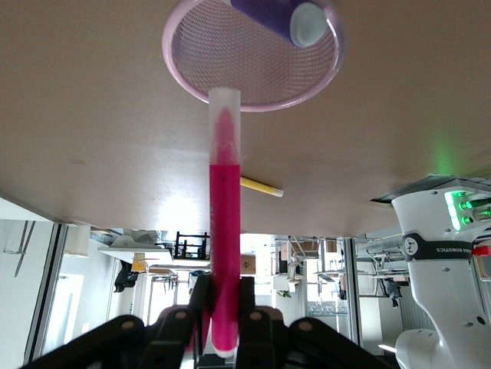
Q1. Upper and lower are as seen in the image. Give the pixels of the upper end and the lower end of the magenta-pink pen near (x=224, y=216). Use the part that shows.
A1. (x=224, y=88) and (x=225, y=357)

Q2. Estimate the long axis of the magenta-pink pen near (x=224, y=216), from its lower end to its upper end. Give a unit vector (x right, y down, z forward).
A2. x=0.00, y=-1.00, z=-0.09

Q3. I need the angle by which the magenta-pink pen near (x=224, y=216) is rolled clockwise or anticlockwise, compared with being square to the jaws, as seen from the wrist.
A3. clockwise by 1°

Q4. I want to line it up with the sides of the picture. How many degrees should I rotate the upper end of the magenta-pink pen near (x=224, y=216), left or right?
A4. 0°

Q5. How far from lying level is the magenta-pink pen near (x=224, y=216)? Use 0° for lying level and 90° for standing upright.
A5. 66°

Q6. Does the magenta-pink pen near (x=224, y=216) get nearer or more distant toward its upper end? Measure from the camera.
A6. nearer

